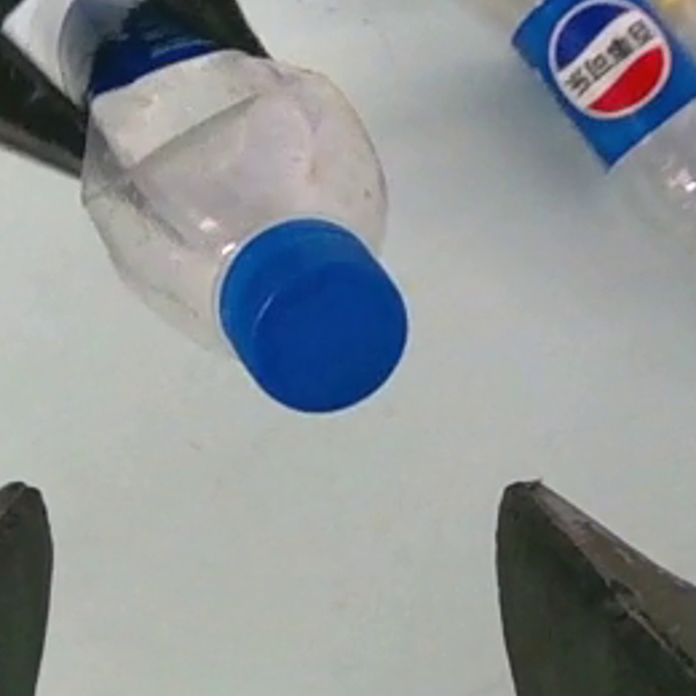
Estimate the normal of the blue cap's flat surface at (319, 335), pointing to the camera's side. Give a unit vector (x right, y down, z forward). (0.17, 0.23, -0.96)
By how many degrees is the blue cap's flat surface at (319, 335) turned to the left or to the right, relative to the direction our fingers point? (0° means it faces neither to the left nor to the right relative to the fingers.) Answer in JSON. {"direction": "right", "degrees": 8}
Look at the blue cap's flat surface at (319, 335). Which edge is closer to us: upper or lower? upper
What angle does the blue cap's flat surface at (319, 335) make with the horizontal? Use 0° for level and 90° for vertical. 33 deg
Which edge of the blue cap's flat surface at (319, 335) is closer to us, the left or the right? left
